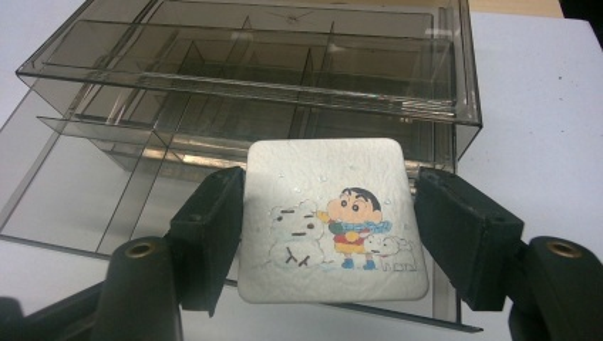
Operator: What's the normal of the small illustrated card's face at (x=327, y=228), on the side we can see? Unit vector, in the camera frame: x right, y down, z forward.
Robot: x=-0.02, y=-0.44, z=-0.90
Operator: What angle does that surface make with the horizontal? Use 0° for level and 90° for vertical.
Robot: 5°.
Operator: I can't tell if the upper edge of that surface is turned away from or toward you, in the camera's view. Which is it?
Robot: Away.
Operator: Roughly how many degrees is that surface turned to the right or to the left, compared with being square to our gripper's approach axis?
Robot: Left by 3°.
